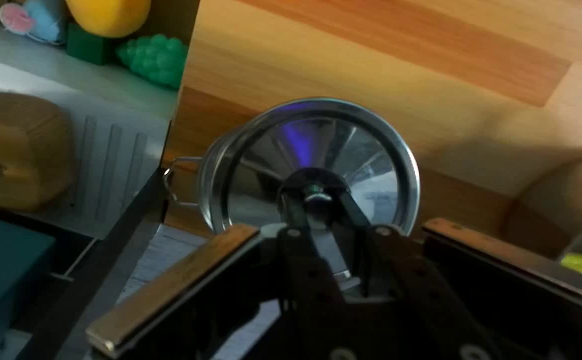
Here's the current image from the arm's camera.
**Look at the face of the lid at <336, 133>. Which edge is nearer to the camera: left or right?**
Left.

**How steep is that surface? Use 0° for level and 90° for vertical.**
13 degrees.

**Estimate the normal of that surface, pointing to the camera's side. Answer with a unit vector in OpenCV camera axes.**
[0.10, 0.18, -0.98]

